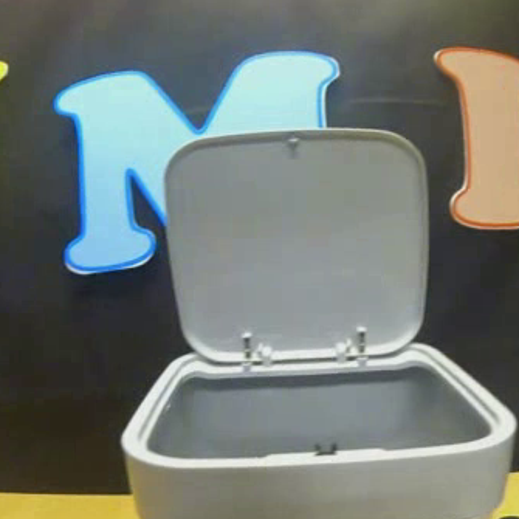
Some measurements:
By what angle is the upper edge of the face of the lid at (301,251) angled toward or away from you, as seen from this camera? 8° toward
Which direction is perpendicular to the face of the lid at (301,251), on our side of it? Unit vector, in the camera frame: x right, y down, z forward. [-0.04, 0.16, -0.99]
